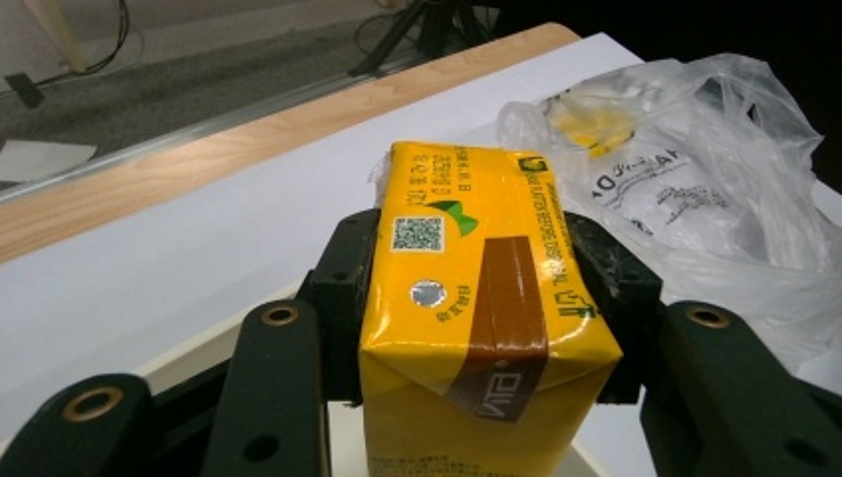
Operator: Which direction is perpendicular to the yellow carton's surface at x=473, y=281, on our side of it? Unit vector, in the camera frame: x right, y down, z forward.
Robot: x=0.05, y=-0.70, z=-0.71
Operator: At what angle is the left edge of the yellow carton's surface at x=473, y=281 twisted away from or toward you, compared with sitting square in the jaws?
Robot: 3° toward
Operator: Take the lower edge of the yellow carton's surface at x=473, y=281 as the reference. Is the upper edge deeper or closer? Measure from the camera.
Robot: deeper
